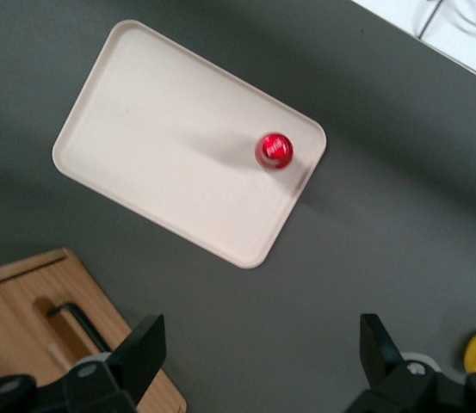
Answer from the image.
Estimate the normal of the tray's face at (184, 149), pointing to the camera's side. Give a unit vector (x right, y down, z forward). [-0.07, 0.08, -0.99]
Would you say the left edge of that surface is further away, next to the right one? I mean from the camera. yes
